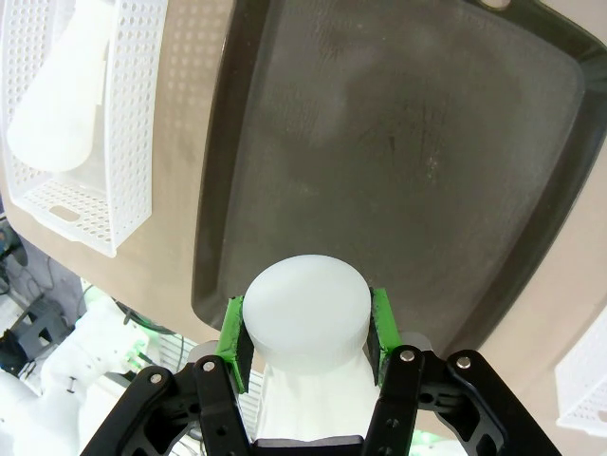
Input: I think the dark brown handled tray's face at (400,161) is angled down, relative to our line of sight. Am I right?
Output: yes
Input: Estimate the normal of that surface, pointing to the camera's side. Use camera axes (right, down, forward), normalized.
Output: (-0.27, 0.44, -0.86)
